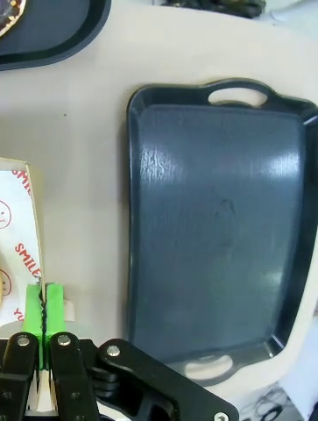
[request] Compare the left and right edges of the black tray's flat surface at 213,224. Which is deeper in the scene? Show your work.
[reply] Normal (right, down, forward): [0.33, 0.25, -0.91]
Result: Right
